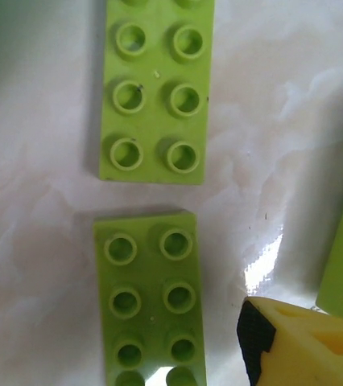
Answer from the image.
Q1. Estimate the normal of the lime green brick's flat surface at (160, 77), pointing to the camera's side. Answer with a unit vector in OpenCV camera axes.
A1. x=0.20, y=0.07, z=-0.98

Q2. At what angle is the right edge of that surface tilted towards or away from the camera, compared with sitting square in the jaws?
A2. 1° away.

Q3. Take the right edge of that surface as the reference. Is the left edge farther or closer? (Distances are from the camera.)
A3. Closer.

